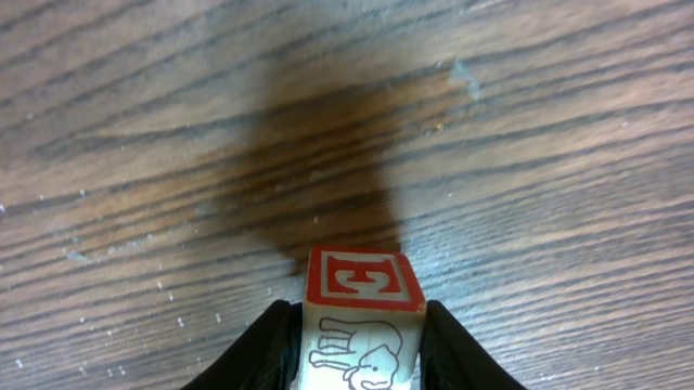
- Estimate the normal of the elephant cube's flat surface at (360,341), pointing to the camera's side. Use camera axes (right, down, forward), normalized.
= (-0.03, 0.23, -0.97)
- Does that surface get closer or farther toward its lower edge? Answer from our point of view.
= farther
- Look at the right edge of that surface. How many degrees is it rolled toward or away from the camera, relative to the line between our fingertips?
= toward by 1°
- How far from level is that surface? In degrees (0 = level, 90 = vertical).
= 7°
